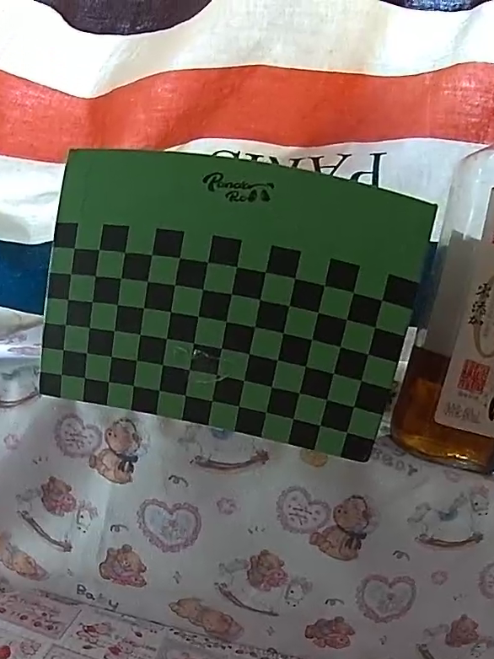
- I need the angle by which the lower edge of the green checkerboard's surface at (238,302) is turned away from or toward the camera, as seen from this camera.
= 3 degrees away from the camera
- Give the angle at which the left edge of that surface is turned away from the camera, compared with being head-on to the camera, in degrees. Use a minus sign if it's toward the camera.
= 8
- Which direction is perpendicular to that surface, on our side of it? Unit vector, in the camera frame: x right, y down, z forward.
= (-0.12, 0.11, -0.99)
